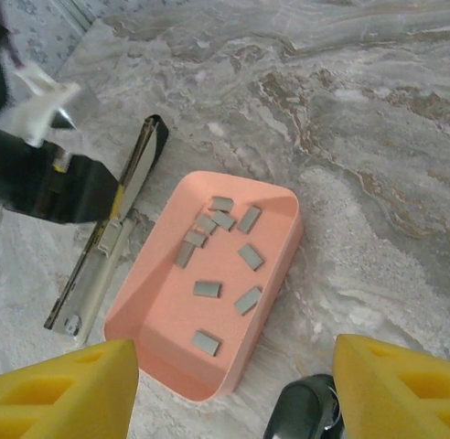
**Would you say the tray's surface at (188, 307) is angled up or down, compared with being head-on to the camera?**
Up

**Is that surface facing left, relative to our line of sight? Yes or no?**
Yes

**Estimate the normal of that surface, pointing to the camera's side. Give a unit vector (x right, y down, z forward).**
[-0.42, -0.43, -0.80]

